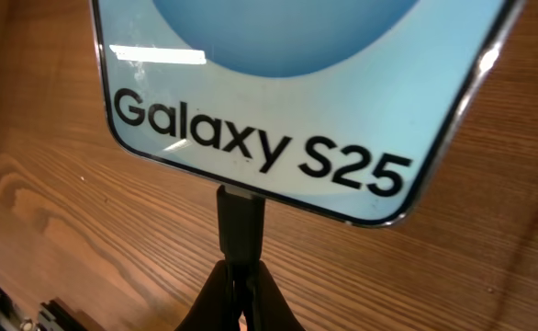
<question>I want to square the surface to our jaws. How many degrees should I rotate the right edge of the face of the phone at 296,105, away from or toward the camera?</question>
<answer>Turn it away from the camera by 21 degrees.</answer>
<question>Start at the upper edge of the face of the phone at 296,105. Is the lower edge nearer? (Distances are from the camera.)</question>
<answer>No.</answer>
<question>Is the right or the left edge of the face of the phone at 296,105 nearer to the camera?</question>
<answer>Right.</answer>
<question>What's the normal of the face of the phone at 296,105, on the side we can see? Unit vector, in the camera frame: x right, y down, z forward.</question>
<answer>(-0.29, 0.37, -0.88)</answer>
